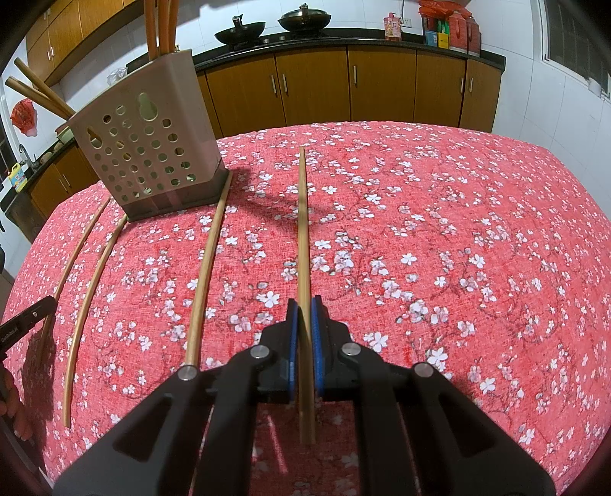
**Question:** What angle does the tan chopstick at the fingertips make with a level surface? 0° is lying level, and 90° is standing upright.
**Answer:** 1 deg

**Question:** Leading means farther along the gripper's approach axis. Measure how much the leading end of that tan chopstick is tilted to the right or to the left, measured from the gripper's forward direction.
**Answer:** 1 deg to the left

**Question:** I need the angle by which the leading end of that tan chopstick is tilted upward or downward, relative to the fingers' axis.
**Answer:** 35 deg upward

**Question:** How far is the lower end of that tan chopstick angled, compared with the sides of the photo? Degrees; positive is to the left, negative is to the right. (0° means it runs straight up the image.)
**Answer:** -1

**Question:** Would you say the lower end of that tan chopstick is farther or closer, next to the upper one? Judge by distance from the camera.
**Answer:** Closer

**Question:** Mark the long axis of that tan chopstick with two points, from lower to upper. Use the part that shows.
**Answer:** (307, 444) and (301, 146)

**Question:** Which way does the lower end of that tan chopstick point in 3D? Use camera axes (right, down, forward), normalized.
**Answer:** [0.02, 0.76, -0.65]

